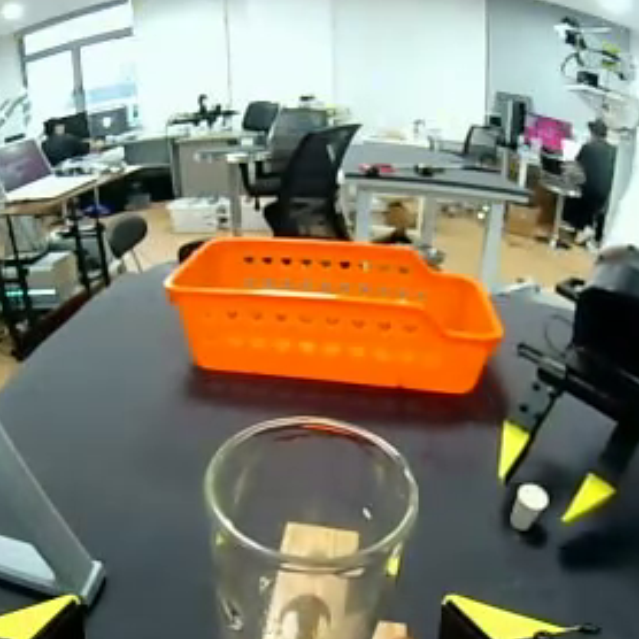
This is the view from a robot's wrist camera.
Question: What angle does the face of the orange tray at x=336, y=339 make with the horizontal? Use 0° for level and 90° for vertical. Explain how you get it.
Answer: Normal (right, down, forward): x=-0.12, y=0.56, z=-0.82
Up: x=0.03, y=-0.90, z=-0.42
Result: 81 deg

